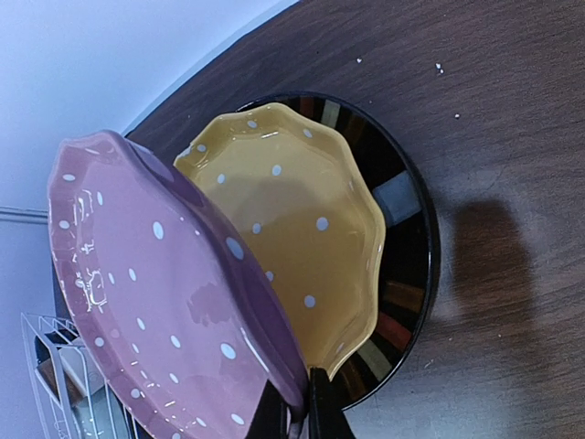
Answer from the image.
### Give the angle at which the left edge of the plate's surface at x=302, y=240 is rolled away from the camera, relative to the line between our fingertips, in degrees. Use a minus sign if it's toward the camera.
32

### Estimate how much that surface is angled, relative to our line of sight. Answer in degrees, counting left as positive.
32

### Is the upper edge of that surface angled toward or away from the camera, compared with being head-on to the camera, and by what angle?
0°

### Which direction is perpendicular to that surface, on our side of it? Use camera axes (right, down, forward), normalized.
(-0.56, -0.06, -0.83)

